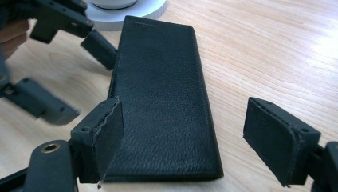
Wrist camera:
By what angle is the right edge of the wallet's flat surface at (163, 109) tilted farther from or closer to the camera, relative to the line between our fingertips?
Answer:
Farther by 4°.
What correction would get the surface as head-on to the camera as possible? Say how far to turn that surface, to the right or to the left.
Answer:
Turn it left by 4°.
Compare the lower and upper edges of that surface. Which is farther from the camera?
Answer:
Upper.
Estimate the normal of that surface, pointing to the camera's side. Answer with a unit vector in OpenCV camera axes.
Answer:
(0.09, -0.59, -0.80)
